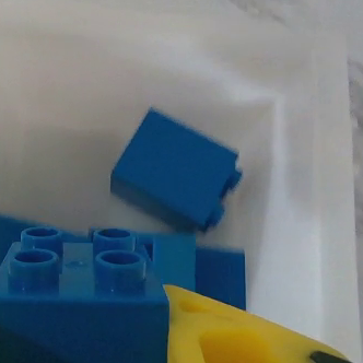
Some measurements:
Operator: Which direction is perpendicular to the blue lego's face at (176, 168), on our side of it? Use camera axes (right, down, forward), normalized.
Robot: x=0.15, y=-0.24, z=-0.96
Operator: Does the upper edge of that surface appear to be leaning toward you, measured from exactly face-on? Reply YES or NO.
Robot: NO
